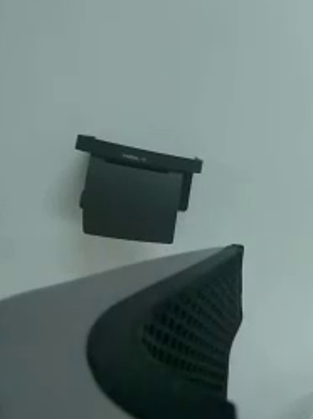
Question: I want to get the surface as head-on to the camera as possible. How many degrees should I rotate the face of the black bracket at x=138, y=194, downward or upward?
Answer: turn it upward by 15°

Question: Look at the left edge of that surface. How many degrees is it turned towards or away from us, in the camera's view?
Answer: away from us by 5°

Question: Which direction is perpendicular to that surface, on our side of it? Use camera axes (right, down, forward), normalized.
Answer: [-0.02, 0.32, -0.95]

